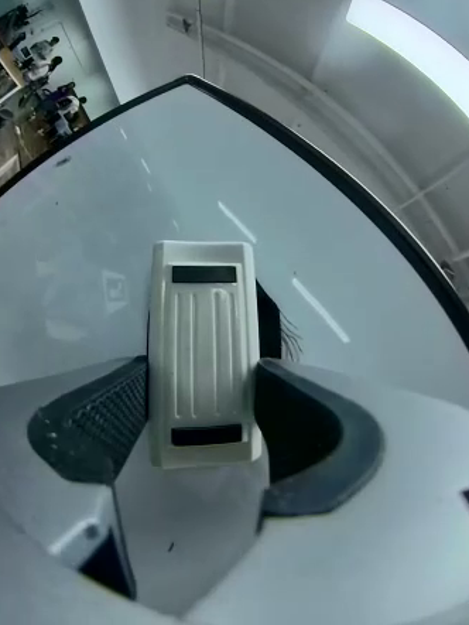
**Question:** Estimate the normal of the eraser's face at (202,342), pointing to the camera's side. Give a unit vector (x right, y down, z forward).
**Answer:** [0.24, -0.01, -0.97]

